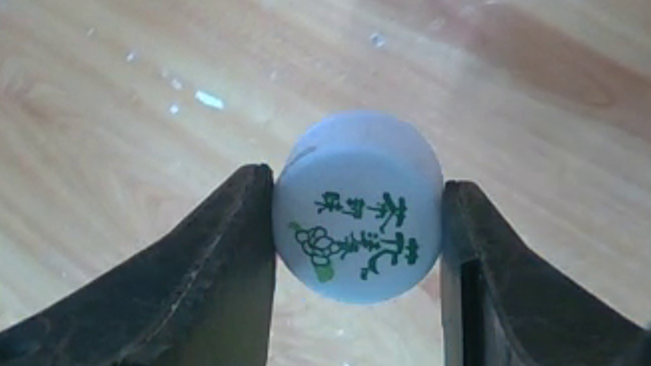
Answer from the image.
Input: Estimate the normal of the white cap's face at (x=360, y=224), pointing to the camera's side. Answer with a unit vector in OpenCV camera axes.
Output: x=-0.08, y=0.42, z=-0.90
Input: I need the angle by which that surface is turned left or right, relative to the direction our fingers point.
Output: 0 degrees
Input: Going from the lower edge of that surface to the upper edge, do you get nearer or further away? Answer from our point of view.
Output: Nearer
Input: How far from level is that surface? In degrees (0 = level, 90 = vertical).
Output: 28 degrees
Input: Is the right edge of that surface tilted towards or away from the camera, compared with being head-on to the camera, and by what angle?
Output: Towards by 3 degrees
